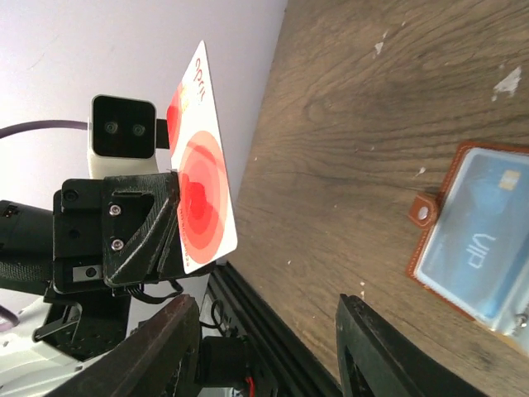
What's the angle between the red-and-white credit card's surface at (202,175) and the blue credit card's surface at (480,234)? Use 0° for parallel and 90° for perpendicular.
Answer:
16 degrees
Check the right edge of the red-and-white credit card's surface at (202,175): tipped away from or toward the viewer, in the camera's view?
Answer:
toward
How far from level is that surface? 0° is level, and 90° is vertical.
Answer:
16 degrees
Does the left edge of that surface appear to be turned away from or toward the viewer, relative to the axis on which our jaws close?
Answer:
away
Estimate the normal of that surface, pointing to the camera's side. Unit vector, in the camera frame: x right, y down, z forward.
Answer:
(-0.83, 0.00, -0.56)
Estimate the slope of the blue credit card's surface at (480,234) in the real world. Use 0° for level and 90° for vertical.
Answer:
1 degree
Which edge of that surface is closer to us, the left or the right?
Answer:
right
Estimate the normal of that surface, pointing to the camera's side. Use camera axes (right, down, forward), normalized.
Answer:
(-0.89, -0.21, -0.39)
